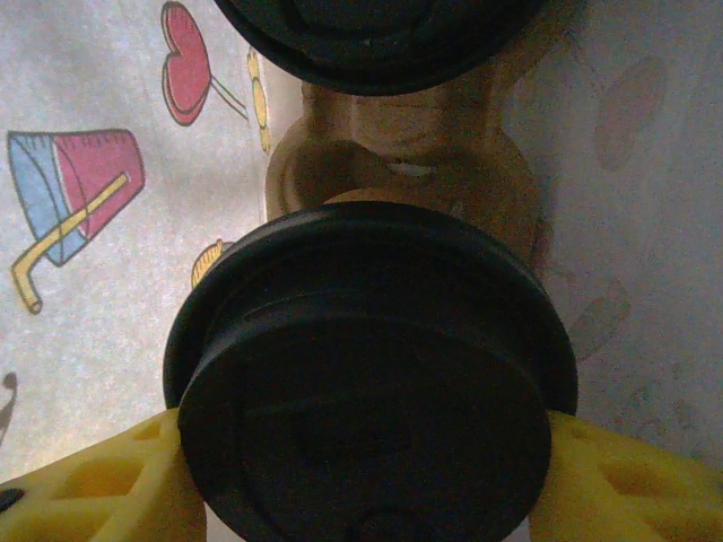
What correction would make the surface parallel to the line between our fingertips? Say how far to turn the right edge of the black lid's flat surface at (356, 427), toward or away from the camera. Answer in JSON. {"turn": "away", "degrees": 2}
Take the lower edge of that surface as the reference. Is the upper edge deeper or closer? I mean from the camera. closer
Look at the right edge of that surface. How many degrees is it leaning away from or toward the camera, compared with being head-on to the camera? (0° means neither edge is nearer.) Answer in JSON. {"direction": "toward", "degrees": 4}
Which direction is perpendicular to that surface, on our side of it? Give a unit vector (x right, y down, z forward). [-0.04, 0.39, -0.92]
